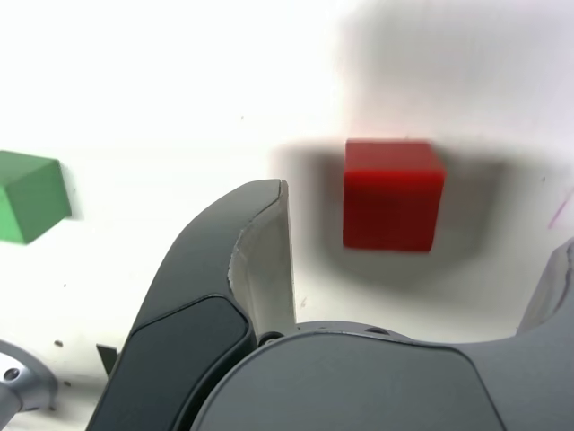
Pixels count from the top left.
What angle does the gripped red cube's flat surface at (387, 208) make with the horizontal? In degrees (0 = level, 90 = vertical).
6°

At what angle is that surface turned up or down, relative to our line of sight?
34° down

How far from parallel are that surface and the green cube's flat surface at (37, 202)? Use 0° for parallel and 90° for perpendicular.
83°

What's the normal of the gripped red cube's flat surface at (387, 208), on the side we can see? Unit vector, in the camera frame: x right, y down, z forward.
x=-0.08, y=0.56, z=-0.82

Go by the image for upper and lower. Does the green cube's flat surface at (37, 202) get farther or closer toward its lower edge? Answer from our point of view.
farther

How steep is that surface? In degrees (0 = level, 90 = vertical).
88°

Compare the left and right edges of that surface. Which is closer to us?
left

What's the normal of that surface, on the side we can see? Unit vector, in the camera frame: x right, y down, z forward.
x=0.98, y=0.16, z=-0.13

